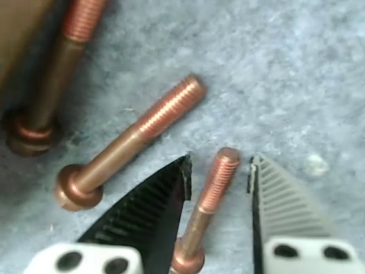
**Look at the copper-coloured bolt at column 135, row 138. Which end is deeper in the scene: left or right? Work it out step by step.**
Ends: left column 60, row 204; right column 200, row 81
Axis, right to left (right, down, forward): [-0.71, 0.58, 0.41]
Result: The left end.

